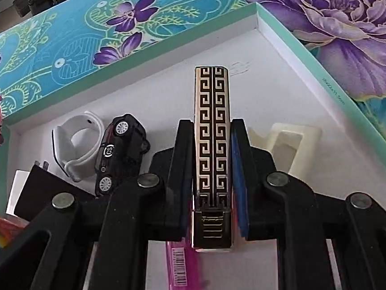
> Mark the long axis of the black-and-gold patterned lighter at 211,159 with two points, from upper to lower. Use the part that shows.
208,66 and 214,250
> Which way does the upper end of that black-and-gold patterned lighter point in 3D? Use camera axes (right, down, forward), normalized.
x=-0.01, y=-0.98, z=0.22
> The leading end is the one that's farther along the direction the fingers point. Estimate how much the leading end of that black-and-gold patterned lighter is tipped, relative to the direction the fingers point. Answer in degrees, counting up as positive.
44
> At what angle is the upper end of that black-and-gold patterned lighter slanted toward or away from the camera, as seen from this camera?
away by 11°
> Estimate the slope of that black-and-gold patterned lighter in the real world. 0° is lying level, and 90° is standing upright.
11°
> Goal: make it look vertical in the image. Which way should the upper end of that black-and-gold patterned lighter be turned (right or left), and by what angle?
turn it right by 2°
